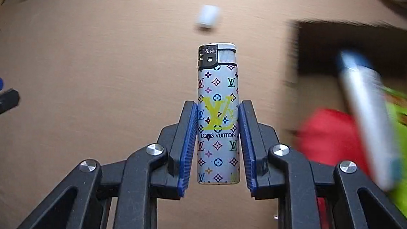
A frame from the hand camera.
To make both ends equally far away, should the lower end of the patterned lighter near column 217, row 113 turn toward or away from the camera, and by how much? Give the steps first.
Ends: lower column 216, row 184; upper column 219, row 43
Axis, upper to lower (right, down, forward): (-0.04, 0.99, -0.10)
Result: turn it 7° away from the camera
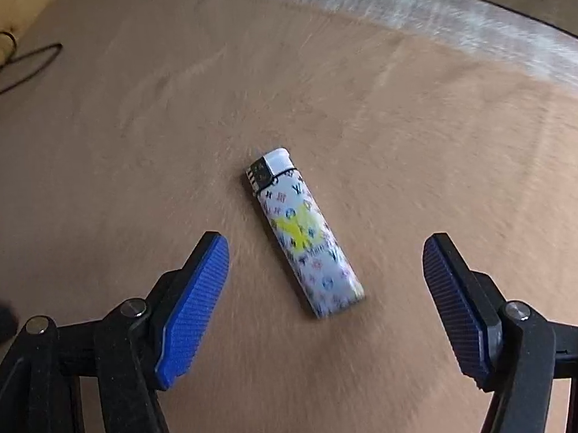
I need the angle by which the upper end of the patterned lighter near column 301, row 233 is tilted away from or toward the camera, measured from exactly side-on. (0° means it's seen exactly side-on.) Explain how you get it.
Ends: upper column 261, row 156; lower column 343, row 309
Axis, lower to upper (right, down, forward): (-0.43, -0.83, 0.36)
Result: 19° away from the camera
